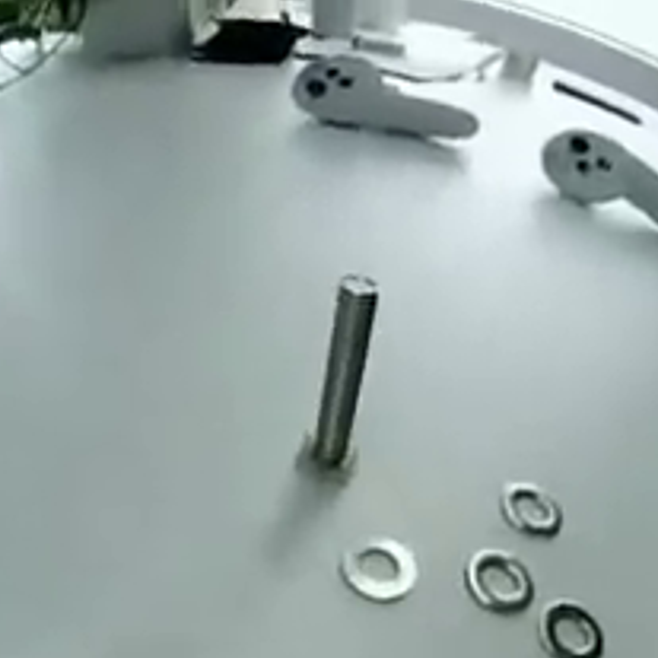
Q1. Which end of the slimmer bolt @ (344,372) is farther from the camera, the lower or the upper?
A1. the lower end

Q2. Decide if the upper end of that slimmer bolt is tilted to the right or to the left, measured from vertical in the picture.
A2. right

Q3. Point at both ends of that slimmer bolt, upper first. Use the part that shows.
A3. (360,276) and (326,470)

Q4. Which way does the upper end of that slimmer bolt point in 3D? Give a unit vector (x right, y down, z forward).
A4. x=0.13, y=-0.83, z=-0.54

